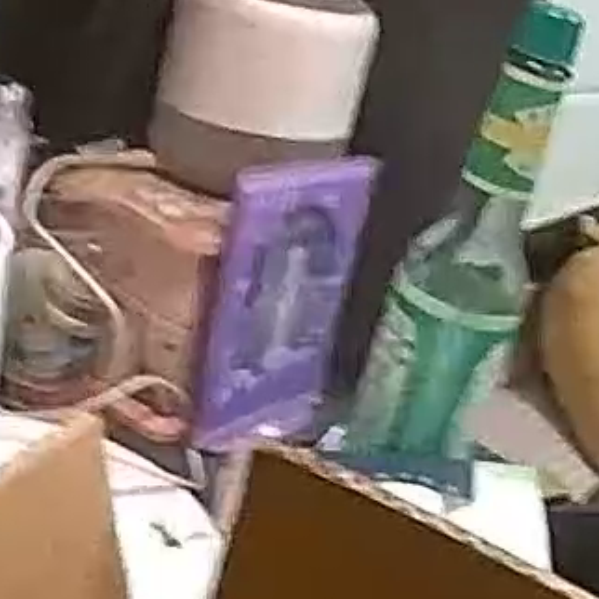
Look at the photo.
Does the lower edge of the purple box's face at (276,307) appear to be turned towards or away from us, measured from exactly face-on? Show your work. Normal (right, down, forward): [0.73, 0.38, -0.58]
Result: away
